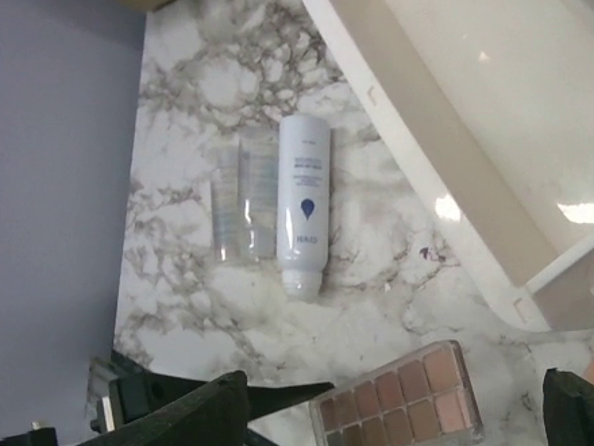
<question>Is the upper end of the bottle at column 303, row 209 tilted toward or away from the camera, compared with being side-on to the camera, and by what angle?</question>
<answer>away by 8 degrees</answer>
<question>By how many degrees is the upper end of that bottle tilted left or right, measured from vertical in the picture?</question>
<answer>right by 1 degree</answer>
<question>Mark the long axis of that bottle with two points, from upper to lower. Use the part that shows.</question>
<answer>column 304, row 115 and column 302, row 299</answer>
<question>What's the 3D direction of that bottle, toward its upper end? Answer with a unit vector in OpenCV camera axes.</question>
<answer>[0.03, -0.99, 0.12]</answer>
